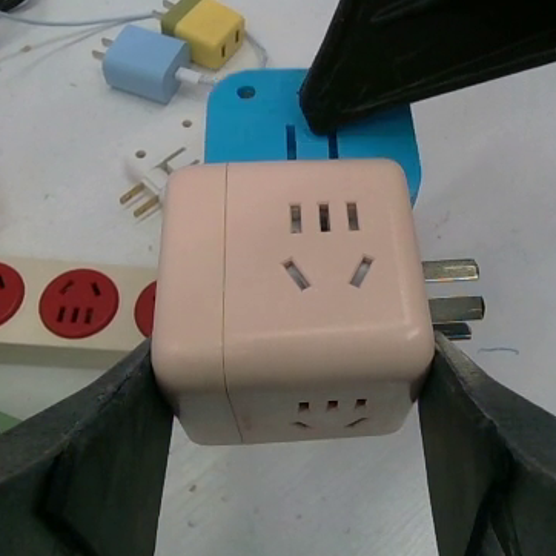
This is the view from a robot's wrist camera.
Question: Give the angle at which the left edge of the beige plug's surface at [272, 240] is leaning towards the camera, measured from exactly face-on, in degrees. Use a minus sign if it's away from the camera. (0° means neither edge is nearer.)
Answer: -4

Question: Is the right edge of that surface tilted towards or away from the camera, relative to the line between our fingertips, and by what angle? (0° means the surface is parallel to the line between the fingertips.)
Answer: away from the camera by 1°

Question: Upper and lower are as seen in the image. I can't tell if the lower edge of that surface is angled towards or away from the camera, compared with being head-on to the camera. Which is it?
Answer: towards the camera

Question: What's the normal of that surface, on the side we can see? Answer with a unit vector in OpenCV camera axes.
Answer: [-0.05, -0.46, -0.89]

